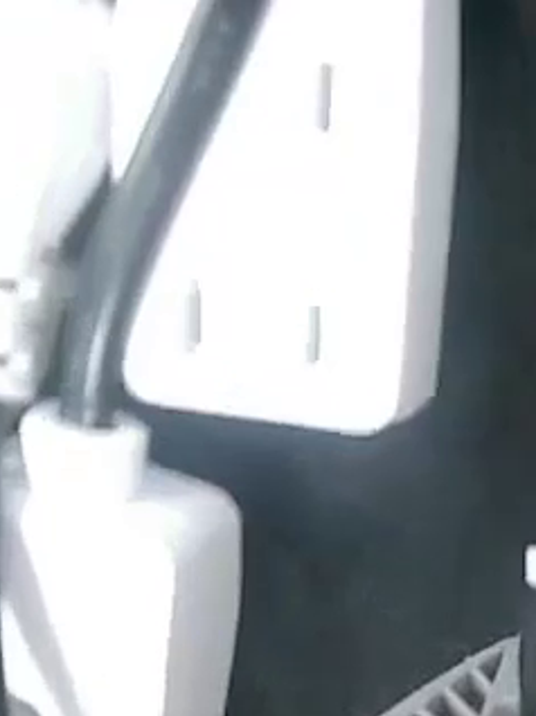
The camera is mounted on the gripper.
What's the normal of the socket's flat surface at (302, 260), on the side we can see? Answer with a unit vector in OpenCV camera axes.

[-0.30, 0.13, -0.95]

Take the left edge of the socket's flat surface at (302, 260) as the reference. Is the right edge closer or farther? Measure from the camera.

Closer

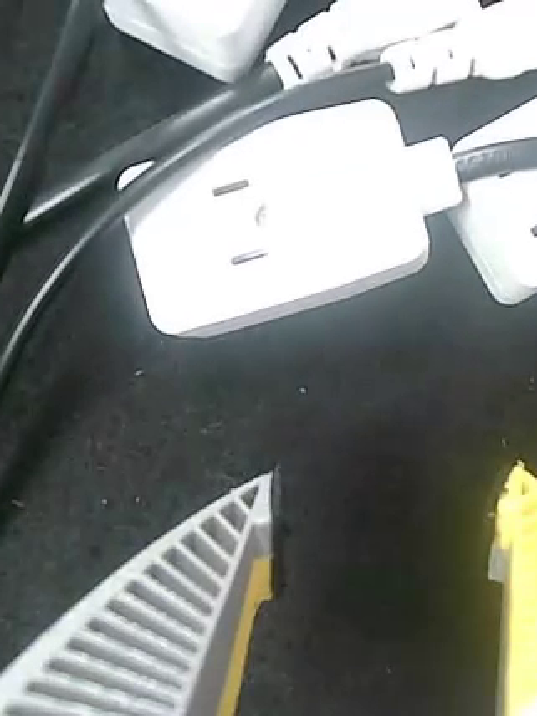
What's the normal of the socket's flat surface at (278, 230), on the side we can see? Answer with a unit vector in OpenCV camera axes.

[-0.18, -0.04, -0.98]

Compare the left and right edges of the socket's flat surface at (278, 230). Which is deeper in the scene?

Left

